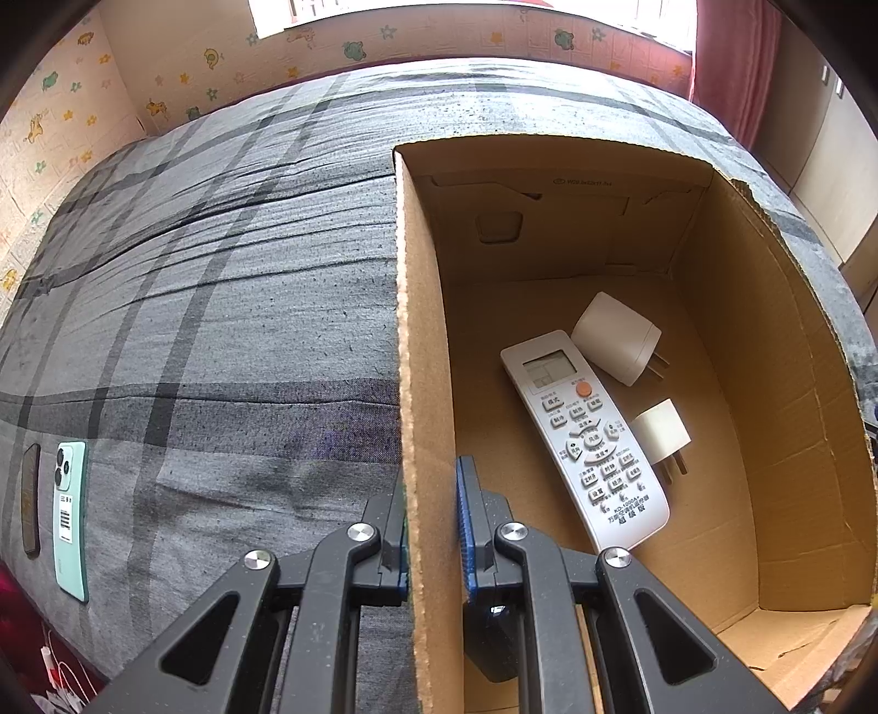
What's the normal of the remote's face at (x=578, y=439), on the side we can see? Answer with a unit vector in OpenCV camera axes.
x=-0.13, y=-0.58, z=-0.81
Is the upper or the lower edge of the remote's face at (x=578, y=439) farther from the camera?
upper
